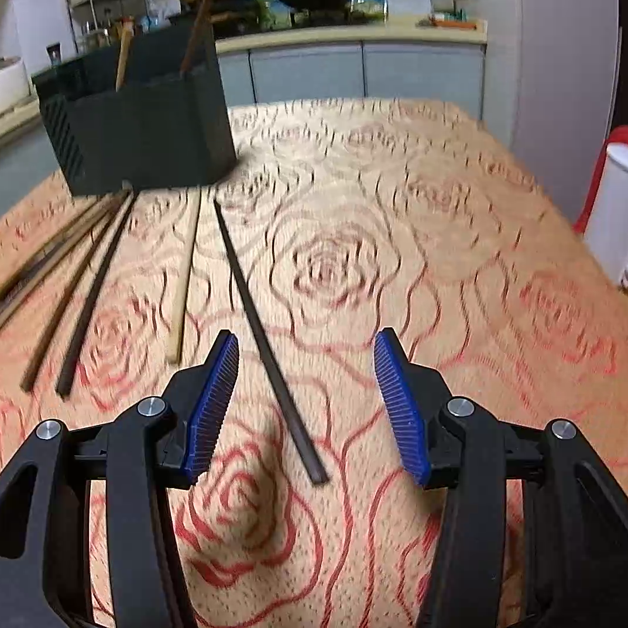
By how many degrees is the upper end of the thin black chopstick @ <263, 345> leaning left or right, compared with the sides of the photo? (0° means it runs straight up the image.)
left by 21 degrees

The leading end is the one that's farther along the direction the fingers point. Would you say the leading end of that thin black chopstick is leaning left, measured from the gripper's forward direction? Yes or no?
yes

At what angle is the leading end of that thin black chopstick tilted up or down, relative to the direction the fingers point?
up by 20 degrees

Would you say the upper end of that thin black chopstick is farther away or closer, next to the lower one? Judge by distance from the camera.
farther away

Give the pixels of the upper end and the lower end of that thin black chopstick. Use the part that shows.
<213, 200> and <322, 485>

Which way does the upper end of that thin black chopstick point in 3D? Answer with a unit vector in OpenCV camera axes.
(-0.36, -0.66, 0.66)

